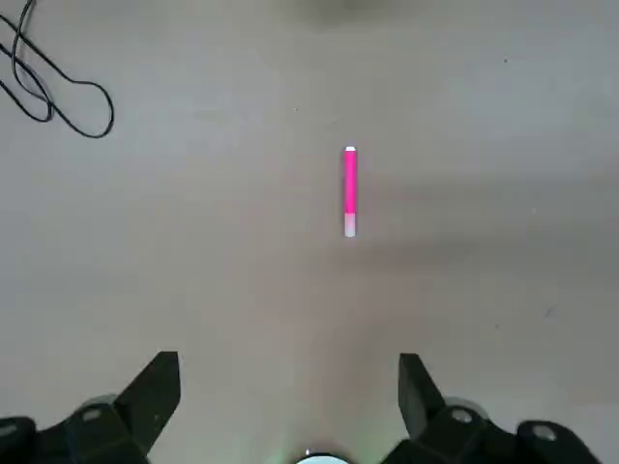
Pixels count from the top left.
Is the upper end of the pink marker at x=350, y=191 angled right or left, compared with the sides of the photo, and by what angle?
0°

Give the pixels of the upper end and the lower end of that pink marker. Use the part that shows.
x=350, y=146 and x=350, y=236

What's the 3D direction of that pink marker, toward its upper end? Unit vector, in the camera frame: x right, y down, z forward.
(-0.02, -0.98, -0.20)

